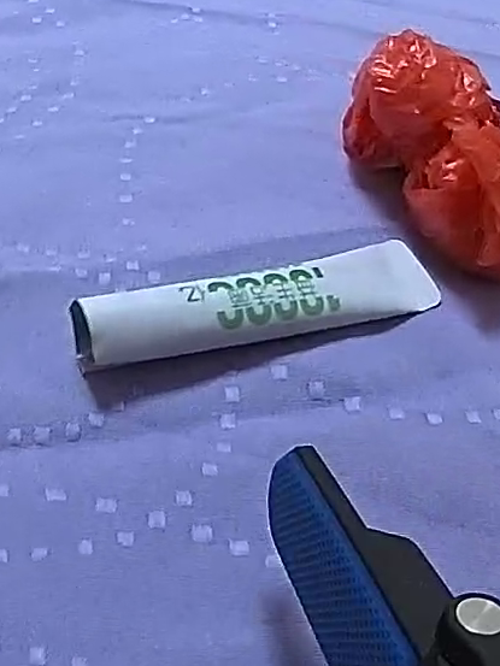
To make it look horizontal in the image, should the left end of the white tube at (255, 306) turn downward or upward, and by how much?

Turn it up by 12°.

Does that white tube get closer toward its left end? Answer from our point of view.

Yes.

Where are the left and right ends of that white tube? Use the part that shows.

(73, 342) and (436, 268)

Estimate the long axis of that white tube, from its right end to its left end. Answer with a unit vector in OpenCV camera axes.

x=-0.85, y=0.18, z=-0.50

